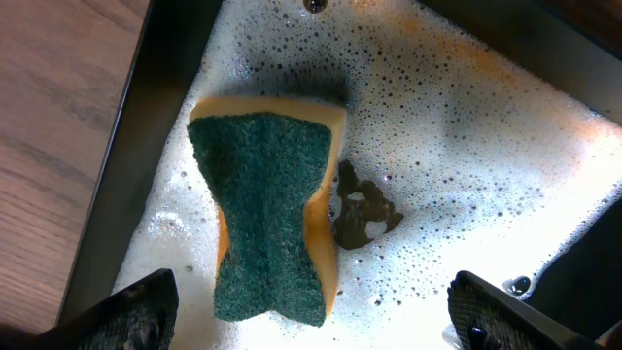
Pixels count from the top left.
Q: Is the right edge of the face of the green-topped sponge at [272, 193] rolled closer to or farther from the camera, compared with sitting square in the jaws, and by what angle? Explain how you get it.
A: Normal (right, down, forward): [-0.06, 0.35, -0.93]
Line between the fingertips: [1.00, 0.01, -0.01]
Result: 3° closer.
